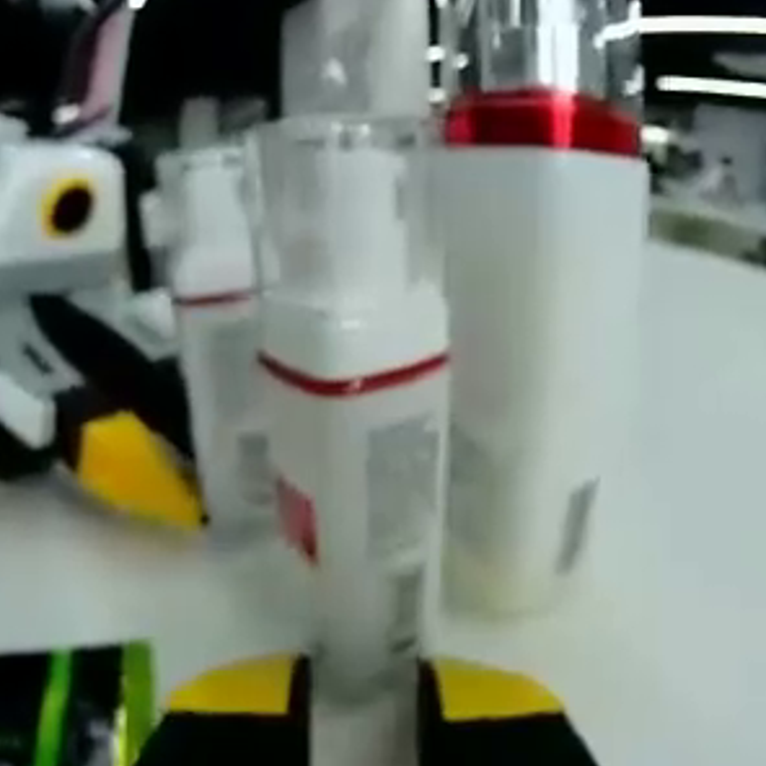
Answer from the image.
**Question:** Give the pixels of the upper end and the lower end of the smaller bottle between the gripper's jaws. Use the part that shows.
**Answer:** 336,115 and 380,695

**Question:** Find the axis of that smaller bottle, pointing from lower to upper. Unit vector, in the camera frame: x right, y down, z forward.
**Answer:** x=-0.06, y=-0.96, z=-0.26

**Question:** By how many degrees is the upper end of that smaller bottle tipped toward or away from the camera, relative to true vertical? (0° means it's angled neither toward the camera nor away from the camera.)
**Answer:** 8 deg away

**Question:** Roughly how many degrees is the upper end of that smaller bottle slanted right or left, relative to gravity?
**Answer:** 2 deg left

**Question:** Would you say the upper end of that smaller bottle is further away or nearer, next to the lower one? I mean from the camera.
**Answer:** Nearer

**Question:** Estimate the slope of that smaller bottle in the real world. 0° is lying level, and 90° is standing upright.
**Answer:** 82 deg

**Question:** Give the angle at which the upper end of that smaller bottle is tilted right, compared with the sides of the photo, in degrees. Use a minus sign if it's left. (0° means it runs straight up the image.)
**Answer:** -4

